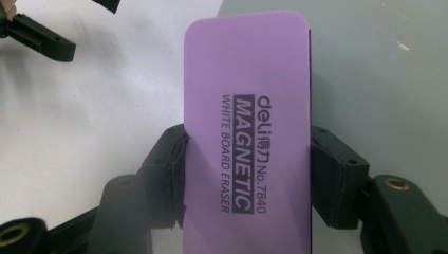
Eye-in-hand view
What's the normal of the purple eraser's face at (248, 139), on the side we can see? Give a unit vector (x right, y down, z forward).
x=-0.23, y=-0.05, z=-0.97
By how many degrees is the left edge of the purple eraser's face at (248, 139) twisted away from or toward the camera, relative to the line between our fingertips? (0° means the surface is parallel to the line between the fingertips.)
away from the camera by 14°
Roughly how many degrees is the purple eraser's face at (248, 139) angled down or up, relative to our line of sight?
0°
